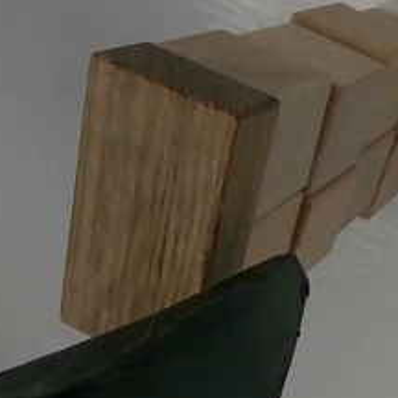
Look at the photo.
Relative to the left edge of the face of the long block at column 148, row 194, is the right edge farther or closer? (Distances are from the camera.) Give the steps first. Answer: Normal (right, down, forward): [-0.56, 0.34, -0.76]
Result: Closer
